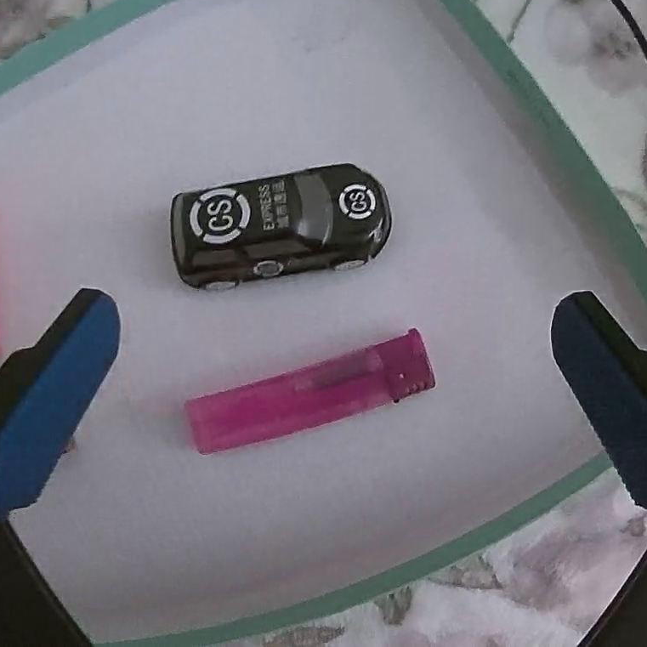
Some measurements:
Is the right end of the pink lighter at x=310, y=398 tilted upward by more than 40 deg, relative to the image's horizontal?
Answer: nope
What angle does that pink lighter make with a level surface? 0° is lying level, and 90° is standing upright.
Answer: 2 deg
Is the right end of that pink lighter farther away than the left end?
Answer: nope
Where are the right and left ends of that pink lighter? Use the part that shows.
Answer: x=429, y=357 and x=190, y=430
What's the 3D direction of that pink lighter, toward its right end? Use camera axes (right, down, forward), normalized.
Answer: [0.94, -0.33, -0.10]
